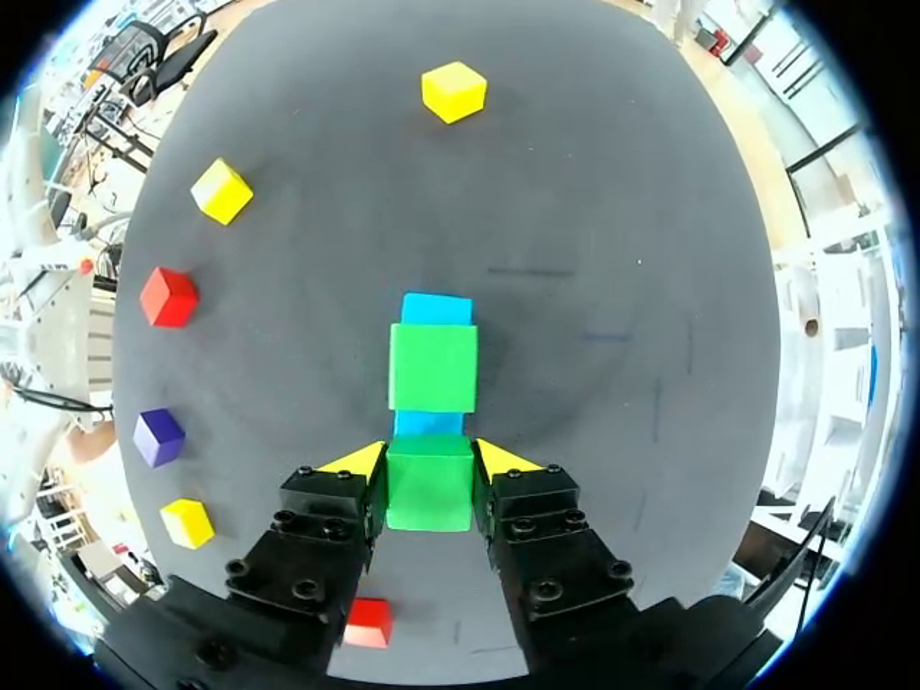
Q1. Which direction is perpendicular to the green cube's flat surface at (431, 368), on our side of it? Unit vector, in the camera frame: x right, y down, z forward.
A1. x=0.05, y=0.00, z=-1.00

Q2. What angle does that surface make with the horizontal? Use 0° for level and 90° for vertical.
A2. 1°

